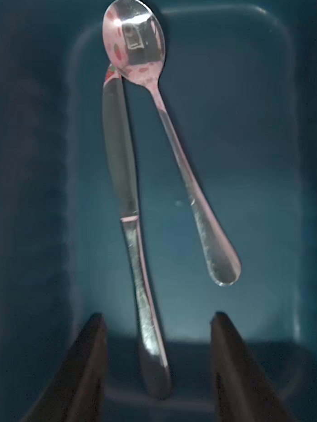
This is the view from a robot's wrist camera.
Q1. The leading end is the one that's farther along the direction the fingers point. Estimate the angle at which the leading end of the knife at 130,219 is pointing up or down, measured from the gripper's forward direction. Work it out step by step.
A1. Ends: upper 106,66; lower 159,399
Axis, lower to upper (right, down, forward): x=-0.18, y=-0.98, z=-0.08
Fingers: x=-0.01, y=-0.59, z=0.81
Result: up by 59°

